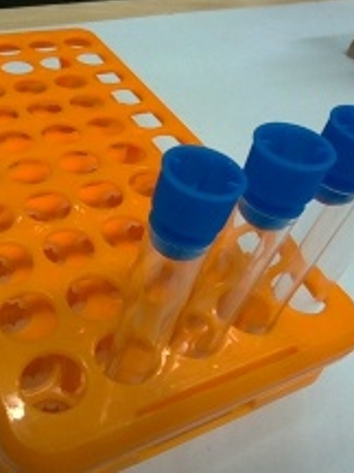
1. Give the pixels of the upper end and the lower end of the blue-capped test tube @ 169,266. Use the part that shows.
205,148 and 132,387
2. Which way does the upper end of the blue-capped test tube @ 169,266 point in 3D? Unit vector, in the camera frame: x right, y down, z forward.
(0.19, -0.63, -0.75)
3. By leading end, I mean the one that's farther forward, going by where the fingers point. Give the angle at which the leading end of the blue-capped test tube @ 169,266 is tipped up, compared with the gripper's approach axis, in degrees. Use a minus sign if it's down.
-60
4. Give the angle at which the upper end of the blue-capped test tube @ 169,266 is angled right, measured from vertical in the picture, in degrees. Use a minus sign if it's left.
17
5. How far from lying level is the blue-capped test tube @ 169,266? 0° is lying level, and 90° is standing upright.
85 degrees.
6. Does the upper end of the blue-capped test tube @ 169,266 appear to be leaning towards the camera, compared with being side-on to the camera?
Yes.
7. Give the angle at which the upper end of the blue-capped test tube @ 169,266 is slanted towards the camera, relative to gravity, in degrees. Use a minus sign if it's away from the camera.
5
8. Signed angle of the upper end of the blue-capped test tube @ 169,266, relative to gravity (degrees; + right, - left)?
0
